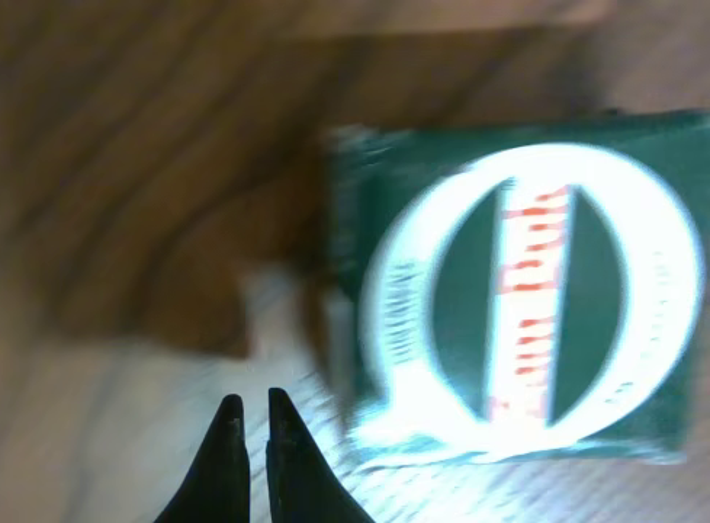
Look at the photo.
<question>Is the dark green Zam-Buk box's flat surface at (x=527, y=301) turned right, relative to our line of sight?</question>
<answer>Yes</answer>
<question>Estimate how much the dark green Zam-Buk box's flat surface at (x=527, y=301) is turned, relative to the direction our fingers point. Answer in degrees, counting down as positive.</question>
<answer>-13</answer>
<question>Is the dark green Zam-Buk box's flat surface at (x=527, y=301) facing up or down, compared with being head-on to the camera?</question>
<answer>Down</answer>
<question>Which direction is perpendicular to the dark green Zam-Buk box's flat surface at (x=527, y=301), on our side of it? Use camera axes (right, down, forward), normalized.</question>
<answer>(0.21, 0.20, -0.96)</answer>
